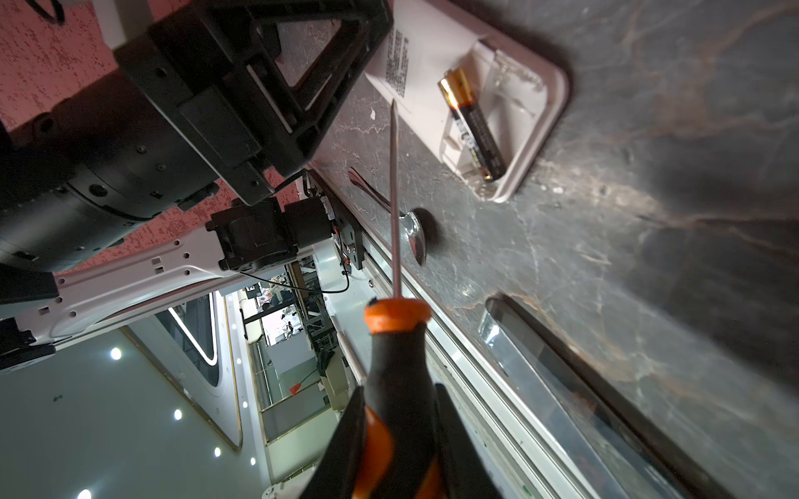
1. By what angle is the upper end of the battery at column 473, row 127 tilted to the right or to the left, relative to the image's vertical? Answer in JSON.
{"direction": "left", "degrees": 24}
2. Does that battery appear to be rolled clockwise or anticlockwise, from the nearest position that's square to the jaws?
Anticlockwise.
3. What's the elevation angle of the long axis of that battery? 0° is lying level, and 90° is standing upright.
16°.
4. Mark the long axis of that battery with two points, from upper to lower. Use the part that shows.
column 448, row 71 and column 496, row 179
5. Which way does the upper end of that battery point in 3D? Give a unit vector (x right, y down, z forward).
x=-0.50, y=-0.82, z=-0.28
